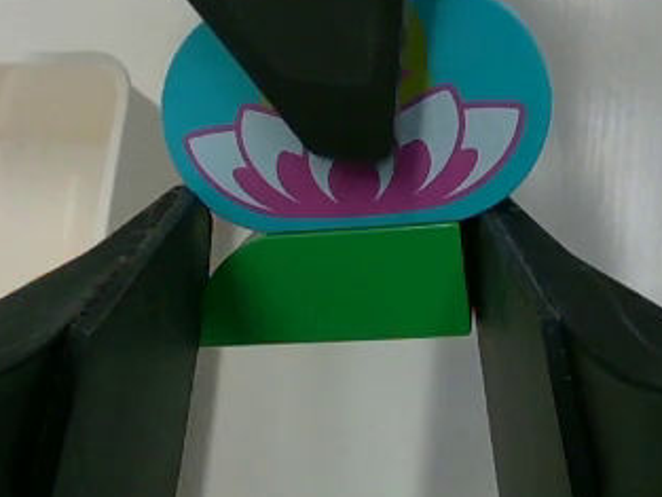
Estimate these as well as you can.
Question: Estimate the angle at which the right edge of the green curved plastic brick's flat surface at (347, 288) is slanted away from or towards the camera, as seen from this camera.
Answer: towards by 9°

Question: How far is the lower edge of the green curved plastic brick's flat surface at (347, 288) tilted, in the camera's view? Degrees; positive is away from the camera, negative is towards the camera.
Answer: 22

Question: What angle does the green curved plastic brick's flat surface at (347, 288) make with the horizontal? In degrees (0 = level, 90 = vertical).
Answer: 26°

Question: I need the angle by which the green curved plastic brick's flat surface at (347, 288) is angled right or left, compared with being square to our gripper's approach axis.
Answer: left by 9°

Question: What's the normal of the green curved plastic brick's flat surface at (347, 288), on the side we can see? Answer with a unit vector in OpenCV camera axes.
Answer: x=-0.16, y=0.33, z=-0.93

